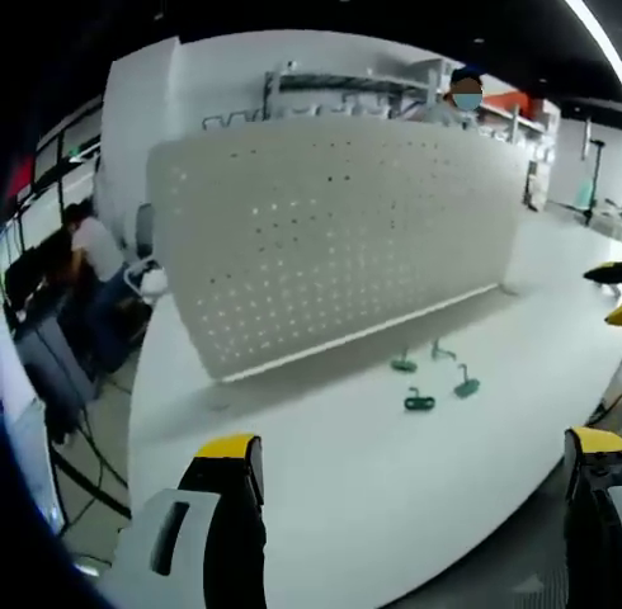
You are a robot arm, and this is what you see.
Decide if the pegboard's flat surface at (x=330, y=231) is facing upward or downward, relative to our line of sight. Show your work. Normal (right, down, forward): (0.30, 0.47, -0.83)
Result: Down
